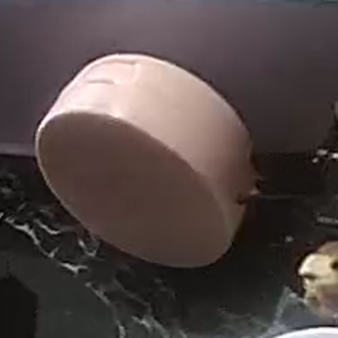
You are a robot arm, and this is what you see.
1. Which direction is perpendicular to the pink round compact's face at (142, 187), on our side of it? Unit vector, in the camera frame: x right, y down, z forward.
[-0.44, 0.70, -0.56]
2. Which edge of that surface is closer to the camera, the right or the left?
the right edge
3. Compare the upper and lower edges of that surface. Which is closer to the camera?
the upper edge
